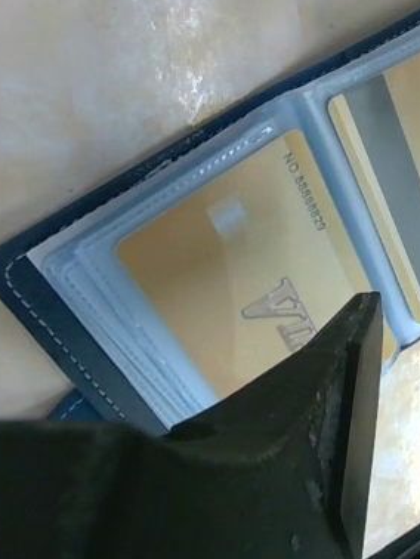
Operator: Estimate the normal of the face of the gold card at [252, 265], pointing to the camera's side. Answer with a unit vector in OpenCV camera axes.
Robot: [0.38, 0.30, -0.87]
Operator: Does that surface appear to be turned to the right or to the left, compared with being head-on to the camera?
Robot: right
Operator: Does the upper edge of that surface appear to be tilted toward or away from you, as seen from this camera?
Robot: toward
